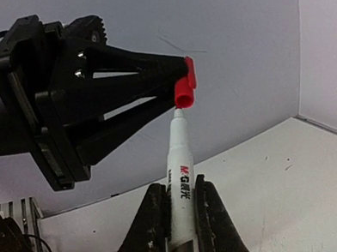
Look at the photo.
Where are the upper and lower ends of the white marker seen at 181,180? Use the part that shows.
180,109 and 182,251
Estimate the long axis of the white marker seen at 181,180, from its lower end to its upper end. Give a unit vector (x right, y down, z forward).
(0.03, -0.53, 0.85)
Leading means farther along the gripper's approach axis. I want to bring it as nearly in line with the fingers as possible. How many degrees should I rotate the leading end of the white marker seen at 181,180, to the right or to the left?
0°.
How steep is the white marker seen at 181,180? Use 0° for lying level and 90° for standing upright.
4°.
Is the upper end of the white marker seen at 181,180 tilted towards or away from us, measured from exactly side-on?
Away from us.
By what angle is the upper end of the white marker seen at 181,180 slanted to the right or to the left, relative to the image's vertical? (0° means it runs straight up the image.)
To the left by 1°.
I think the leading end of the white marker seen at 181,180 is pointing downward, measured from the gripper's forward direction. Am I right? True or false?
True.
